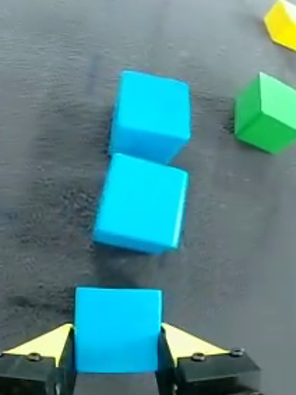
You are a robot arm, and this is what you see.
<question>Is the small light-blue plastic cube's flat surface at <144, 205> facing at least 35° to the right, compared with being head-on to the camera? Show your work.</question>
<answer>Normal (right, down, forward): x=0.26, y=-0.27, z=-0.93
Result: no</answer>
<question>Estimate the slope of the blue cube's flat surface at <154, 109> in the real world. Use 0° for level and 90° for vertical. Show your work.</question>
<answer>Normal (right, down, forward): x=0.23, y=-0.26, z=-0.94
Up: x=0.25, y=-0.27, z=-0.93
Result: 1°</answer>
